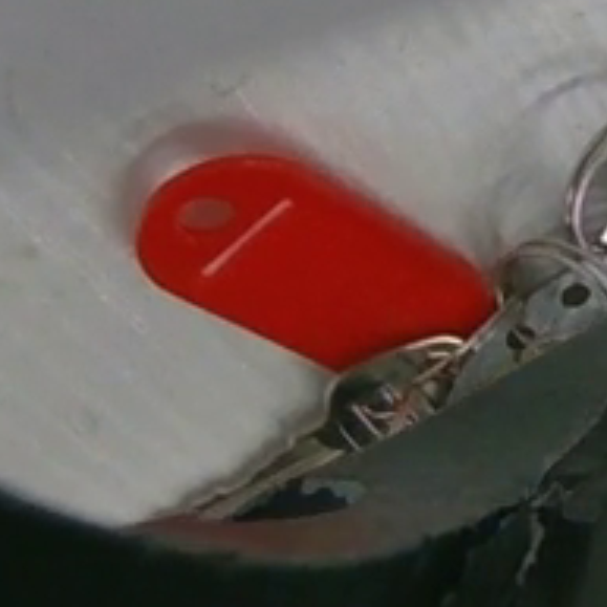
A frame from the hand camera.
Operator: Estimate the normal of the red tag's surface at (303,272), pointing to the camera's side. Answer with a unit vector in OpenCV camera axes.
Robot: [0.09, 0.60, -0.80]
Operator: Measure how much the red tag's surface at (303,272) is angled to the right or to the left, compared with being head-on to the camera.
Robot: 6° right
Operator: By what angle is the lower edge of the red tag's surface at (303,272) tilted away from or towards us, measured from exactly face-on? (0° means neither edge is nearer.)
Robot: 36° away
